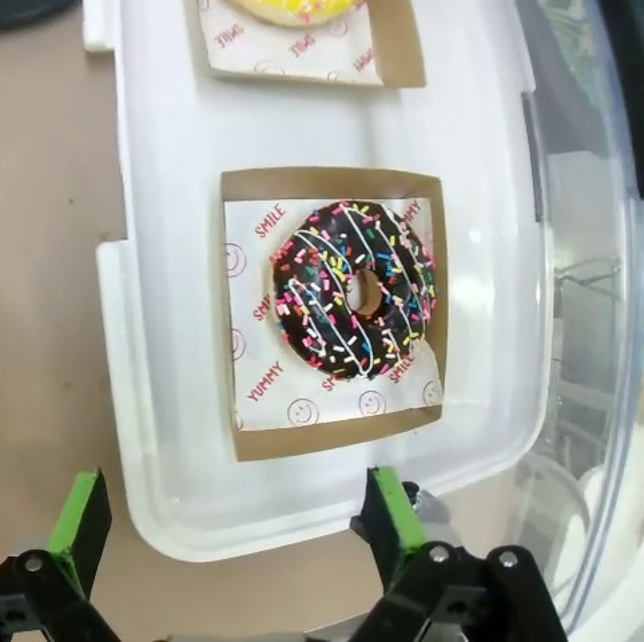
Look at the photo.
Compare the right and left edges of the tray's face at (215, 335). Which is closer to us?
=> the left edge
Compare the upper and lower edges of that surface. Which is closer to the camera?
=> the upper edge
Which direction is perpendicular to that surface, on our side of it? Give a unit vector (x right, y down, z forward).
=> (0.43, 0.12, -0.89)
